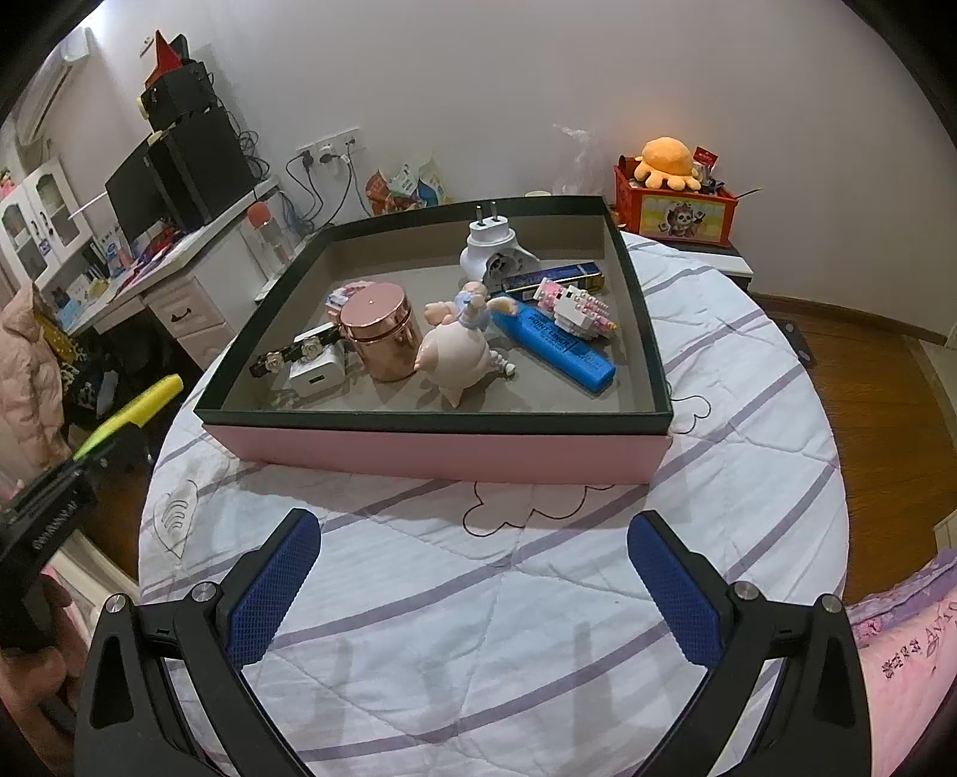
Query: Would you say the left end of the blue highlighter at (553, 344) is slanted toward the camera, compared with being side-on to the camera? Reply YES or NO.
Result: NO
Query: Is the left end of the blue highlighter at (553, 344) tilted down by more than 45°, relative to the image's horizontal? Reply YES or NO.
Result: NO
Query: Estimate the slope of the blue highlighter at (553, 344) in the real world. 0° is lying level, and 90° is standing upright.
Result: 4°.
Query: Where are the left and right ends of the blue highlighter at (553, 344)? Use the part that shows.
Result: (495, 306) and (609, 384)
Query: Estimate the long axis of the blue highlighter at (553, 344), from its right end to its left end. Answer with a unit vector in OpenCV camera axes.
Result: [-0.65, -0.56, 0.52]
